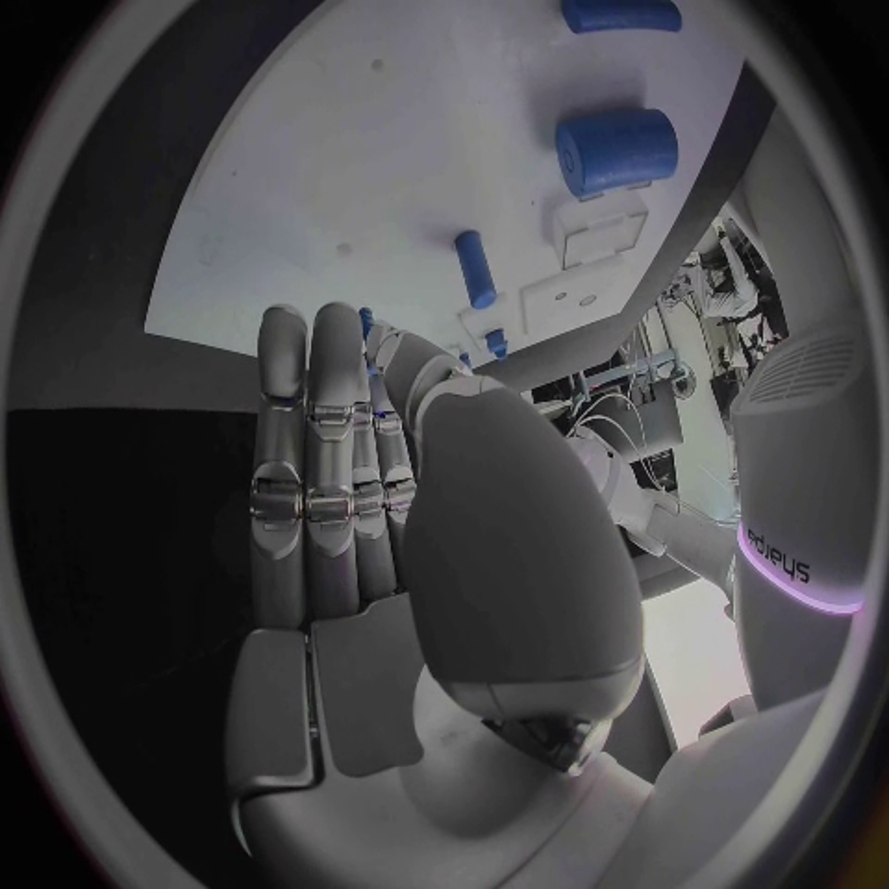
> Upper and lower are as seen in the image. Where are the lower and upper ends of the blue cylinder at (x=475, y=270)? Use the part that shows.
(x=486, y=308) and (x=464, y=232)
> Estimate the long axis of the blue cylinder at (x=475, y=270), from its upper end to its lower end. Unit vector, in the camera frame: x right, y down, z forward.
[0.22, 0.97, -0.07]
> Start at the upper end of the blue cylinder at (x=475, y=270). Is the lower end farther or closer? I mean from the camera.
closer
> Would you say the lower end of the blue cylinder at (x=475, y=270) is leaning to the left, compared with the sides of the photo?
no
